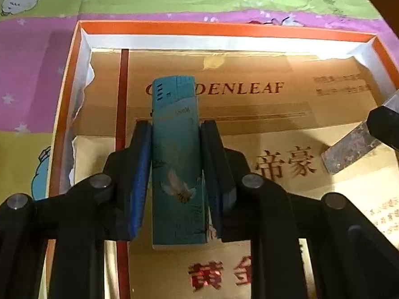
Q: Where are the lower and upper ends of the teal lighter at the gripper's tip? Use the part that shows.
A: (179, 246) and (174, 75)
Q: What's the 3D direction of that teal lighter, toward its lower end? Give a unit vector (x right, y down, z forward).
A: x=0.07, y=0.96, z=-0.27
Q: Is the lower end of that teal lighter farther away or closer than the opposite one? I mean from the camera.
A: closer
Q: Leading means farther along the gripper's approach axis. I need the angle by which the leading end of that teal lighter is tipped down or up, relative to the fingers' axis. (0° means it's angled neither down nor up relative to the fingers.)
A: 39° up
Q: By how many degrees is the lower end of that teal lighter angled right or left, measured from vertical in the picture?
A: 2° right
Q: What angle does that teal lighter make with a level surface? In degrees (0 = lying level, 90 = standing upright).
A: 7°
